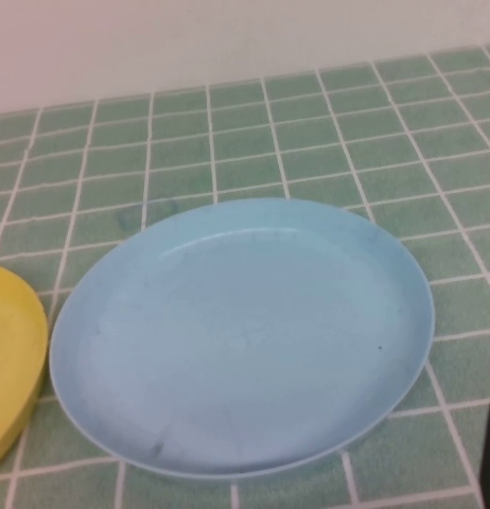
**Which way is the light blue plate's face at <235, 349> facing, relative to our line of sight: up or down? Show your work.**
Normal (right, down, forward): (-0.10, -0.73, -0.68)
Result: Up.

